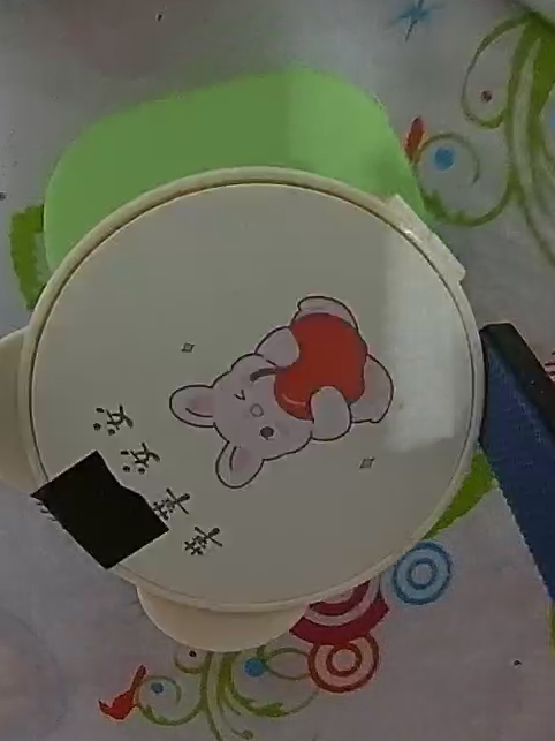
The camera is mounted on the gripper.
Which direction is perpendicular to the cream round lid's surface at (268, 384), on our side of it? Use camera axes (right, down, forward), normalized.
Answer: [0.09, 0.15, -0.98]
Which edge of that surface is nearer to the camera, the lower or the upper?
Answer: Upper
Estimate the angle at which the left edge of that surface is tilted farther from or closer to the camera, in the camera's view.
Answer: Closer by 5 deg
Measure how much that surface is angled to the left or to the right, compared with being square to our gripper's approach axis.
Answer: 0 deg
